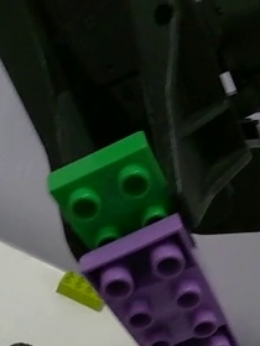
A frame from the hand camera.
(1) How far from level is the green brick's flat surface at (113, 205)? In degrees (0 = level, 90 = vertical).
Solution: 88 deg
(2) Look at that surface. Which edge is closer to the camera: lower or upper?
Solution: the upper edge
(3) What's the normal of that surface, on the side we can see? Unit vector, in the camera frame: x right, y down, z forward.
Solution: x=0.07, y=0.37, z=-0.93
